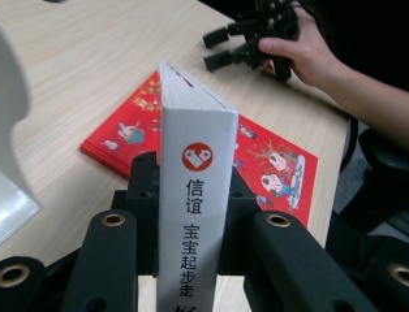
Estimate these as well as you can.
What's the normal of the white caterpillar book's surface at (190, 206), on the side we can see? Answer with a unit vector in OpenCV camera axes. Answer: [0.15, 0.33, -0.93]
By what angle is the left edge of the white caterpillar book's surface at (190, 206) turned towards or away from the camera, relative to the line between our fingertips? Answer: 1 deg away
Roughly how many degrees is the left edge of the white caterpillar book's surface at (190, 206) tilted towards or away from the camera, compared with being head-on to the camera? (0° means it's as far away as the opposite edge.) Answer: 7 deg towards
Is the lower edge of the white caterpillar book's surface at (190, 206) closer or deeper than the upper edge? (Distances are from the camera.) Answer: deeper
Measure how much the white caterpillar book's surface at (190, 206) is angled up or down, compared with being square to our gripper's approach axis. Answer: 2 deg down
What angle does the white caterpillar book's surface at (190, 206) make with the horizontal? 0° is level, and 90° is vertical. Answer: 58 deg
